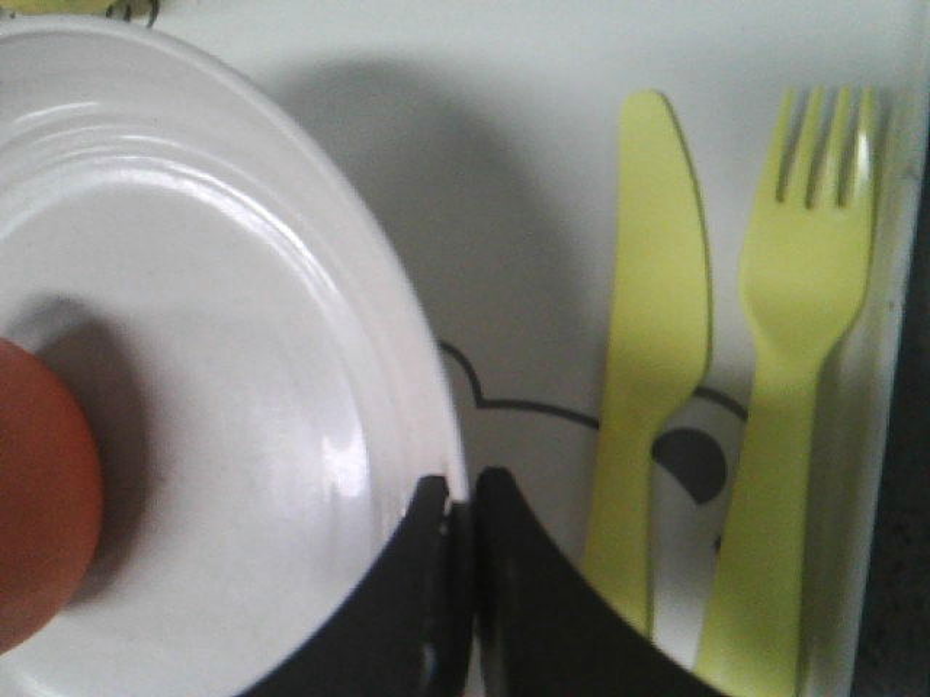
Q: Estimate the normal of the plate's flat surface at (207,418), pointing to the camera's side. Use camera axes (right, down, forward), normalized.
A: (-0.25, 0.08, -0.97)
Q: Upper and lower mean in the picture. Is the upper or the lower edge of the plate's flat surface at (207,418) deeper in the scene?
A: lower
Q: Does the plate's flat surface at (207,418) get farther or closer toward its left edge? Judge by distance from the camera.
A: farther
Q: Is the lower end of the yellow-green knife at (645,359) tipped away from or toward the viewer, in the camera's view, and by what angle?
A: 5° toward
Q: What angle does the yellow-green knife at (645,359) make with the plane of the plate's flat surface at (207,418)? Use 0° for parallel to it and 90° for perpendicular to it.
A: 10°
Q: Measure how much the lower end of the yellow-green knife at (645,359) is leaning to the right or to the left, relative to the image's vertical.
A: 8° left
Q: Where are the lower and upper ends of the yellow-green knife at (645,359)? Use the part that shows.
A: (608,627) and (684,92)
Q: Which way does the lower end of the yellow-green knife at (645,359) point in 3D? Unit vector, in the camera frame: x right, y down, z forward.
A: (-0.16, 0.99, -0.06)
